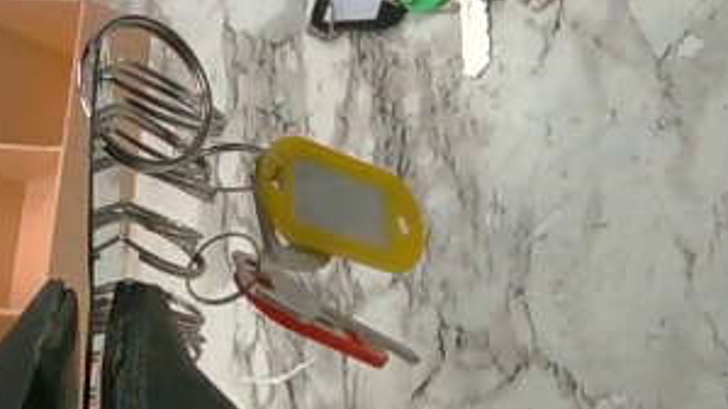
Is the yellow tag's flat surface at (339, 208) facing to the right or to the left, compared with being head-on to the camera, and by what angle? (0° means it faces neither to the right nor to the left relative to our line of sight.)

49° to the right

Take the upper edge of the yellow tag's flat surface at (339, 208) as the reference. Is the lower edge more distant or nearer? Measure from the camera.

nearer

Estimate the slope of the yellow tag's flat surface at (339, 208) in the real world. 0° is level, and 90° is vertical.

90°

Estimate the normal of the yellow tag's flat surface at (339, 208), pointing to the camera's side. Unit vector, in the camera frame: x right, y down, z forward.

x=0.76, y=-0.14, z=-0.64

